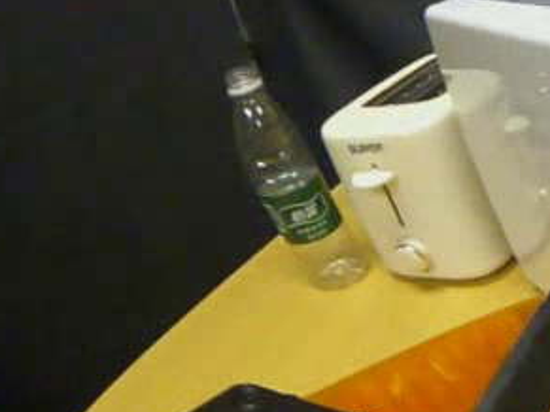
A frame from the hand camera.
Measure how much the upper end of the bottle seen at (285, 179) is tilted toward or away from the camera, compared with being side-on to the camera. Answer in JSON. {"direction": "toward", "degrees": 19}
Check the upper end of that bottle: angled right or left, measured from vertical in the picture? Left.
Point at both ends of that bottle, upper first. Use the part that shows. (237, 66) and (347, 286)
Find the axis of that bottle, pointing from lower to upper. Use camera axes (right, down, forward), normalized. x=-0.41, y=-0.85, z=-0.34
